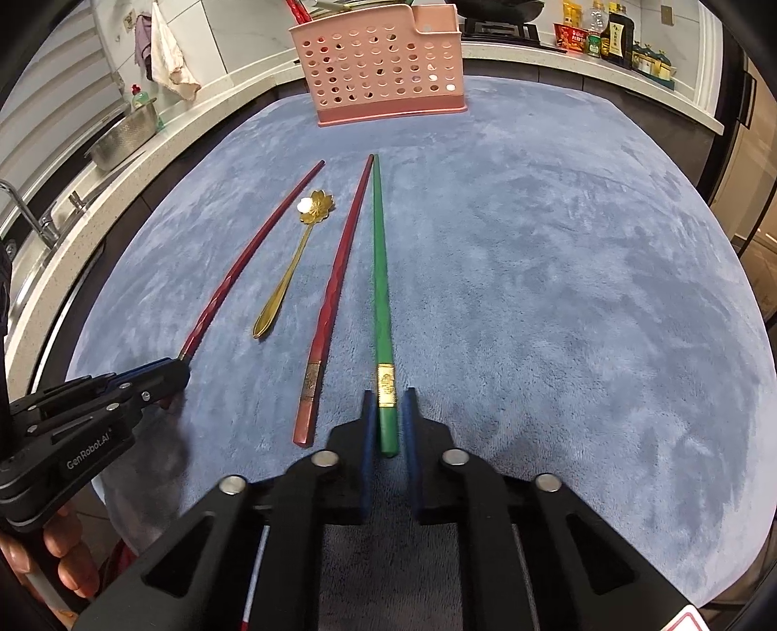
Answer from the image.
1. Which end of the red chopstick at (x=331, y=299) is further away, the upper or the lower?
Upper.
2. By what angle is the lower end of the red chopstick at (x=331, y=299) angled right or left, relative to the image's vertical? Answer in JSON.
{"direction": "left", "degrees": 14}
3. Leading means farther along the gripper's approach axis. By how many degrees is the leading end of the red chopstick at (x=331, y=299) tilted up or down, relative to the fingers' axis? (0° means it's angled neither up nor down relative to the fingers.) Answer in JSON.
{"direction": "up", "degrees": 44}
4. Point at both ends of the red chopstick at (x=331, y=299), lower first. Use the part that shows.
(x=301, y=446) and (x=372, y=154)
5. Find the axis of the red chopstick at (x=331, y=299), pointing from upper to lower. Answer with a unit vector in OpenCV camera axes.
(-0.09, 0.83, -0.55)
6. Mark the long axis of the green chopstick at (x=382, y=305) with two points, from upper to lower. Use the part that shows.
(x=375, y=154) and (x=390, y=457)
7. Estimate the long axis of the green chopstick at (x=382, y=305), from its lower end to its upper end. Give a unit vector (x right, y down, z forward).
(-0.05, -0.82, 0.56)
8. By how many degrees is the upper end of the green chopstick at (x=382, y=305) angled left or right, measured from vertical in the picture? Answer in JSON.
{"direction": "left", "degrees": 3}
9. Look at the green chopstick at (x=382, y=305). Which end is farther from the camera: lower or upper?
Upper.
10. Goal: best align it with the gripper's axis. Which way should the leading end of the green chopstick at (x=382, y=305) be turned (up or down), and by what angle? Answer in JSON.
{"turn": "down", "degrees": 43}
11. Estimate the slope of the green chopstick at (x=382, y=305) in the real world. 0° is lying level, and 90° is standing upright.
1°.
